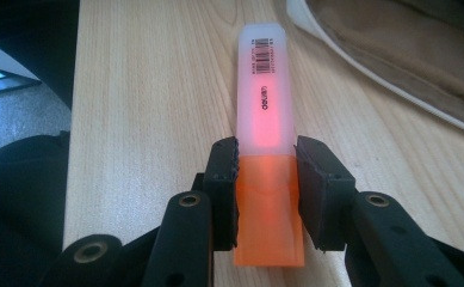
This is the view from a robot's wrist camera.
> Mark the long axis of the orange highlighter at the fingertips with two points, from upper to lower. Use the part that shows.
column 262, row 23 and column 271, row 265
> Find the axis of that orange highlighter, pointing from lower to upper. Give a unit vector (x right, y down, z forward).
[0.04, -0.87, 0.49]
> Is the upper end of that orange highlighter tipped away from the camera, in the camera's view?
yep
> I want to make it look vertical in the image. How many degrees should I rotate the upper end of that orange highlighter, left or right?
turn it 2° right
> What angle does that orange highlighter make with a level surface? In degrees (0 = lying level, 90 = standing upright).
5°
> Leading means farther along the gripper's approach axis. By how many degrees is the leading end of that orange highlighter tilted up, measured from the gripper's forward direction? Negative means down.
43
